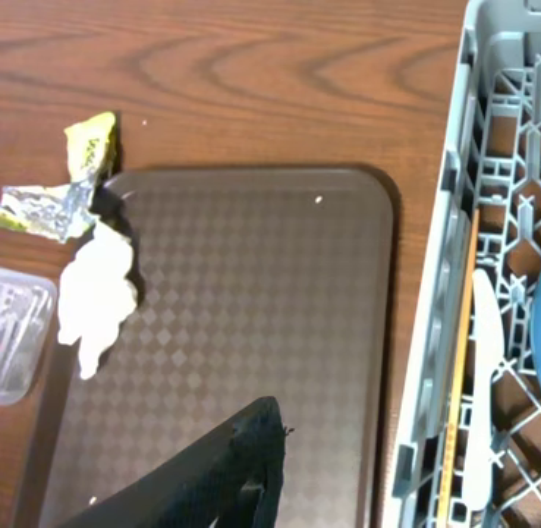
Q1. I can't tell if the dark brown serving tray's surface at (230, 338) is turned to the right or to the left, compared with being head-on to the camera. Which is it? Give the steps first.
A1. Normal (right, down, forward): (-0.47, -0.22, -0.85)
Result: to the left

